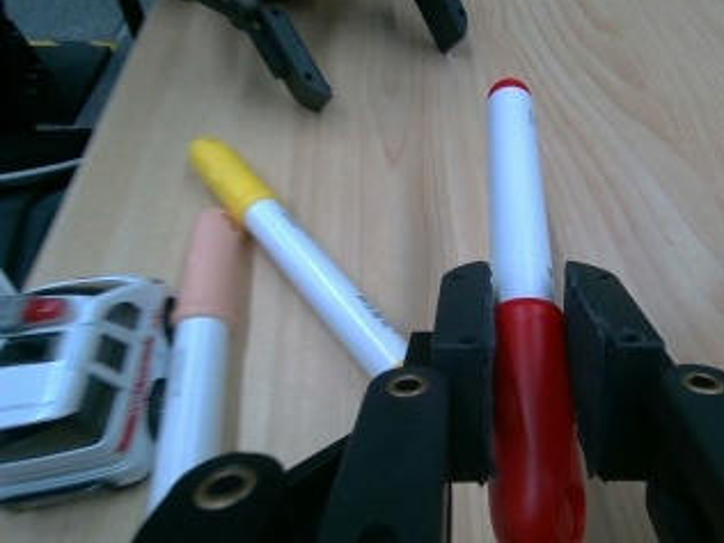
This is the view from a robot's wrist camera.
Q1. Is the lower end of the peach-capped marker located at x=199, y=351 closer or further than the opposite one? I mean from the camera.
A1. Closer.

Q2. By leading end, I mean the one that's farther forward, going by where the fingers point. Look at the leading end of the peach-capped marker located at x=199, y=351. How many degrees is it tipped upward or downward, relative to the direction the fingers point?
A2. 39 deg upward.

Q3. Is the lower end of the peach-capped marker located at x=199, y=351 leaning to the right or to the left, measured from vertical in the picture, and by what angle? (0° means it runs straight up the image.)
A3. 9 deg to the left.

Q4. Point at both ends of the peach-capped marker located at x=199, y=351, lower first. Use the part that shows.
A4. x=176, y=510 and x=221, y=209

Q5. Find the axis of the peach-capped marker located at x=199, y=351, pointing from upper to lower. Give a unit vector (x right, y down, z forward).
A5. (0.03, 0.83, -0.56)

